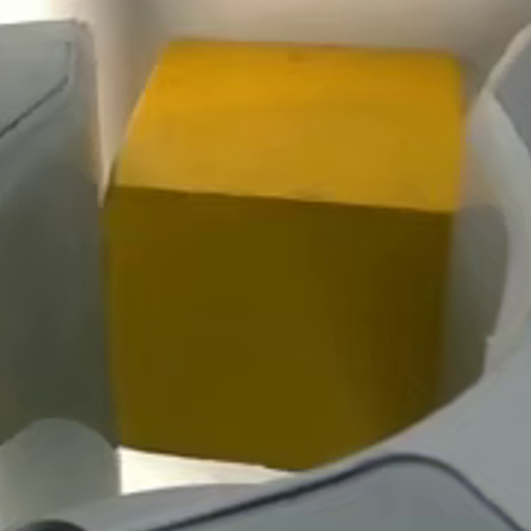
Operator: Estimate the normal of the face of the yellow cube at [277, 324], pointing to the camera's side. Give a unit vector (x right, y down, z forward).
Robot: (-0.09, 0.40, -0.91)
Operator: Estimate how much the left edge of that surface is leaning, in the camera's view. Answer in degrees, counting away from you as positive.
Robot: 5
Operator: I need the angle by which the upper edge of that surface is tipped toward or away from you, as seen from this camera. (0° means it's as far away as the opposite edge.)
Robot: toward me by 26°
